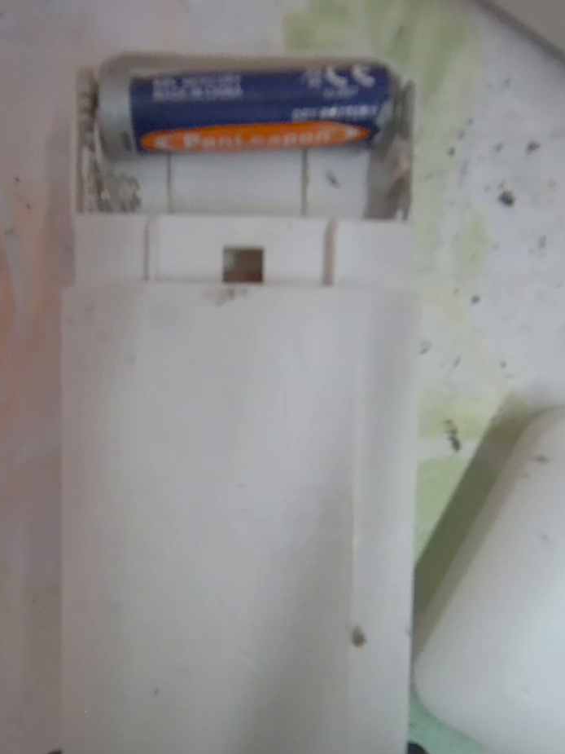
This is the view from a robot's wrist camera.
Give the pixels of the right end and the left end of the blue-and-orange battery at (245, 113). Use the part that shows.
(396, 112) and (96, 114)

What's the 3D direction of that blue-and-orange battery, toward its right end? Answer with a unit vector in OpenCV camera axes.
[1.00, 0.01, 0.05]

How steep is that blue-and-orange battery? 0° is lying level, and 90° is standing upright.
10 degrees

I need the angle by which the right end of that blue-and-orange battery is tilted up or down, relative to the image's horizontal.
0 degrees

